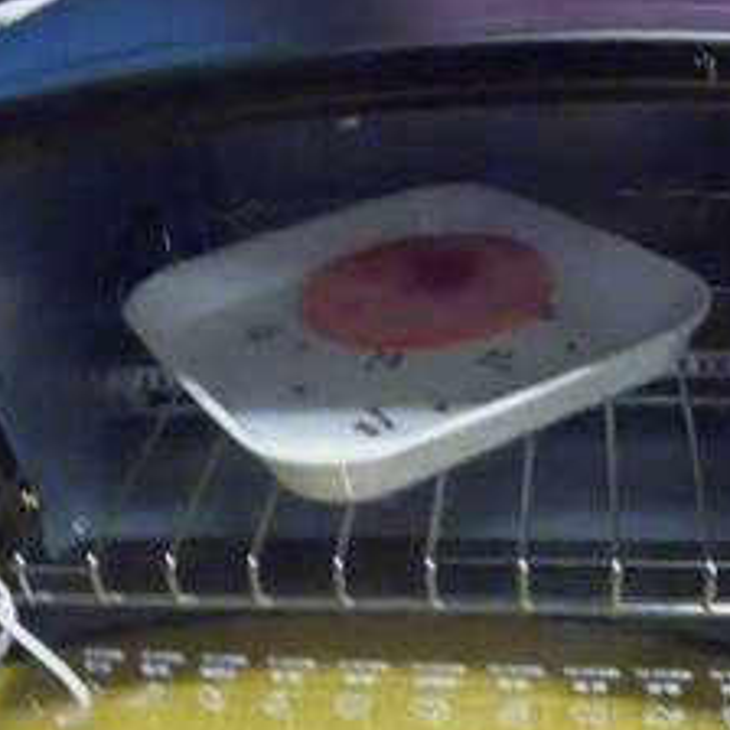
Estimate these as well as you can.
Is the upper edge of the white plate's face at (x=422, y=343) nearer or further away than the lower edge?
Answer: Further away
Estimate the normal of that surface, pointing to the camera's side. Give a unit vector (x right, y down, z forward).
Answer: [-0.15, -0.83, -0.54]
